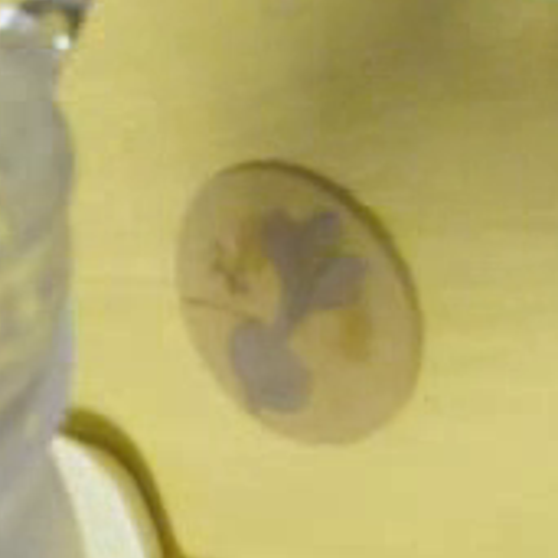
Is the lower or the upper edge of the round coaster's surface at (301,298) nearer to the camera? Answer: The upper edge
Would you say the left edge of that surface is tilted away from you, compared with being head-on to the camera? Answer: Yes
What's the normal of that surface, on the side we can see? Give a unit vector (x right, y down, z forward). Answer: (-0.64, 0.37, -0.68)
